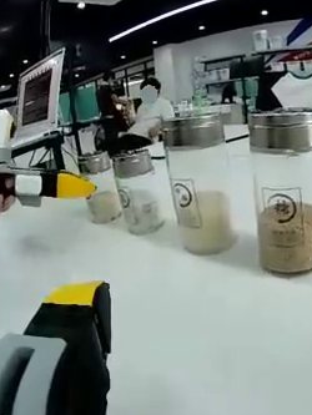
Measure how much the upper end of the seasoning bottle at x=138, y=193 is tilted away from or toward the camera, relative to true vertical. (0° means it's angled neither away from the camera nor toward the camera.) 0 deg
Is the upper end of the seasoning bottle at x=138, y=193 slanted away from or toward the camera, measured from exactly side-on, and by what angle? toward by 18 deg
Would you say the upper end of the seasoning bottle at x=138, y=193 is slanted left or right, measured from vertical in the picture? left
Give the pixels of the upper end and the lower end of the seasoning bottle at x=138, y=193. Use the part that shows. x=131, y=152 and x=146, y=233
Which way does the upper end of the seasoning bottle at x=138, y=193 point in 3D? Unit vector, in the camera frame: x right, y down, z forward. x=-0.16, y=-0.92, z=-0.36
